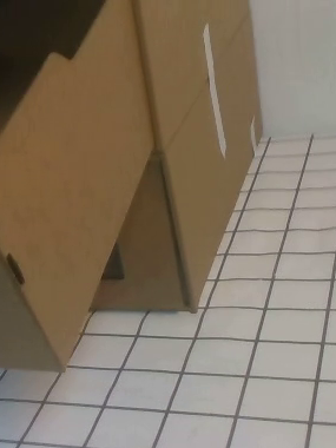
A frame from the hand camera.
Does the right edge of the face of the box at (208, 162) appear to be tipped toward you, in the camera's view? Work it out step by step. Normal (right, down, forward): [0.95, 0.02, -0.30]
Result: nope
